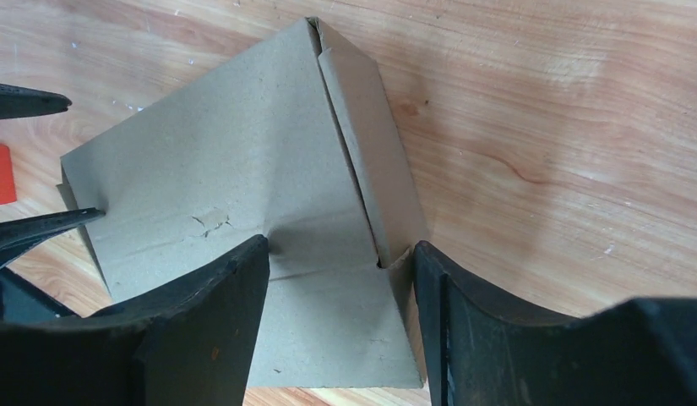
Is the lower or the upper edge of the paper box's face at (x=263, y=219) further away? lower
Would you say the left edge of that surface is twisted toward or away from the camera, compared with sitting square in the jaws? away
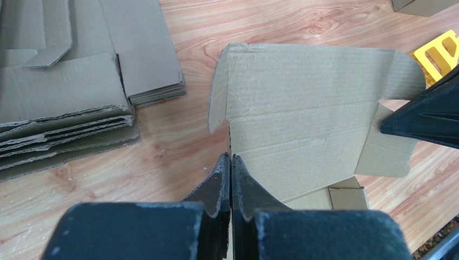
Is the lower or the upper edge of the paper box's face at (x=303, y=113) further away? lower
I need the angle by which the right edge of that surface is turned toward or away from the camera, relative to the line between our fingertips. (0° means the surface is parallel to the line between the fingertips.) 26 degrees away
